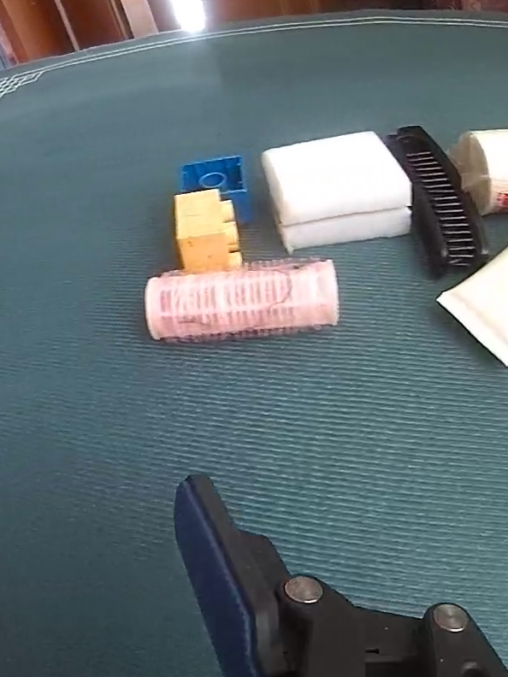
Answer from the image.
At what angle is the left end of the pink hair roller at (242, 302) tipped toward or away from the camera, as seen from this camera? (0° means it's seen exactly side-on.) Away from the camera by 7 degrees
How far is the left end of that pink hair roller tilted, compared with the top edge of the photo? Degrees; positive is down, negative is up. 6
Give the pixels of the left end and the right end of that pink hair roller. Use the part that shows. (145, 314) and (338, 292)
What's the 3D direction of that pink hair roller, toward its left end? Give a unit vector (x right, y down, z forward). x=-0.99, y=0.09, z=0.10
